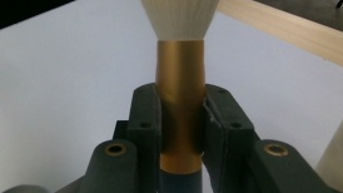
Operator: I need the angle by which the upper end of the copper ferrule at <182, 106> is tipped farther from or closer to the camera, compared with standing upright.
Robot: 31 deg farther from the camera
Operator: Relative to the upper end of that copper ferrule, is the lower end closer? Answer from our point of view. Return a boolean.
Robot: False
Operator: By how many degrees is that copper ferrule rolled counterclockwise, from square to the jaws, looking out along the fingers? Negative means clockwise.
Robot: 3
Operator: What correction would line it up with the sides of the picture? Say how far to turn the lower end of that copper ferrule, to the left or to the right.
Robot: Turn it 1 deg to the left
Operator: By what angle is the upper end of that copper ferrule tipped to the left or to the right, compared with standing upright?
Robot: 2 deg to the right
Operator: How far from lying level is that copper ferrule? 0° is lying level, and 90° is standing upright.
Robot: 59 deg
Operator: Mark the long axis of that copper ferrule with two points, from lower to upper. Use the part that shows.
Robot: <183, 174> and <180, 40>
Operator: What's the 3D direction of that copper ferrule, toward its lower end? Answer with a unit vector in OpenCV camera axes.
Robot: (0.03, 0.97, 0.24)
